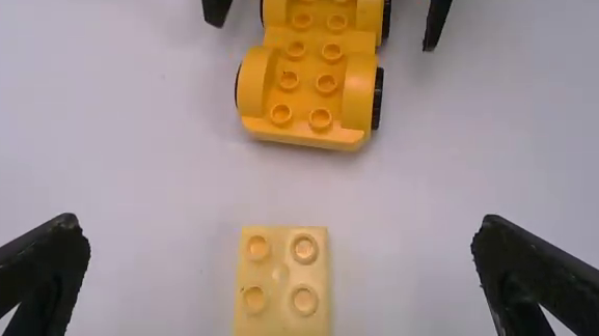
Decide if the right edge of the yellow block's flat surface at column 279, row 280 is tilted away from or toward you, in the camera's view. Toward
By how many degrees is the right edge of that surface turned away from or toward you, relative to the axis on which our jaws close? Toward by 8 deg
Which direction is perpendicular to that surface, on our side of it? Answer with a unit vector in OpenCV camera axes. x=-0.10, y=-0.34, z=-0.93
